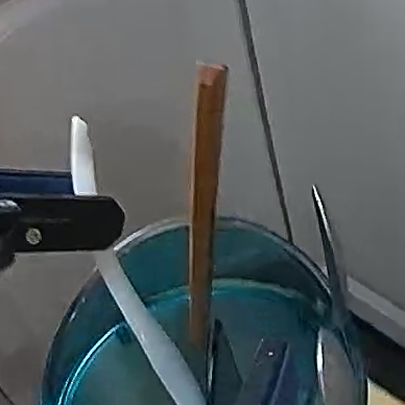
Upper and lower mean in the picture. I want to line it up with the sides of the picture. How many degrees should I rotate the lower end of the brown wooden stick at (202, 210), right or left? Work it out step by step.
Ends: lower (198, 357); upper (213, 64)
Result: Turn it right by 3 deg.

